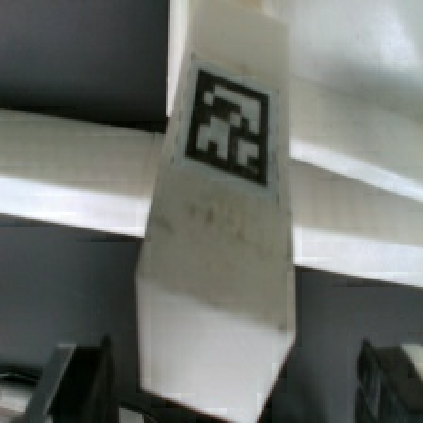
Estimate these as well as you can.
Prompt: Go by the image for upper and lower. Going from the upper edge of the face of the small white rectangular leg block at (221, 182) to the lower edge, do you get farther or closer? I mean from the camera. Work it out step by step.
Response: Normal (right, down, forward): x=0.12, y=-0.63, z=-0.77
Result: Closer

